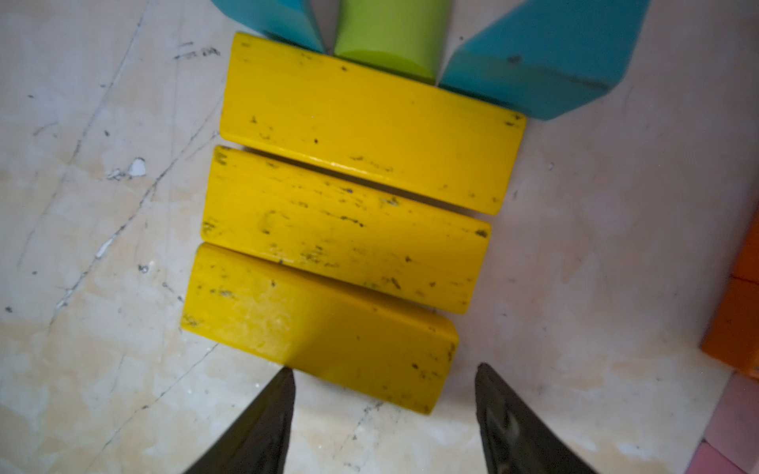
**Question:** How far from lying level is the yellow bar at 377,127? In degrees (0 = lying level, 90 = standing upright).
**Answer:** 0 deg

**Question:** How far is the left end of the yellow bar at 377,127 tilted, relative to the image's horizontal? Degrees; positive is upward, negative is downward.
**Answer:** 19

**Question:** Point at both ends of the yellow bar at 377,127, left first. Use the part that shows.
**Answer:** 224,74 and 513,174

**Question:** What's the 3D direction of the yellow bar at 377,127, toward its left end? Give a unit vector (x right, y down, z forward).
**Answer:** [-0.95, -0.30, -0.02]

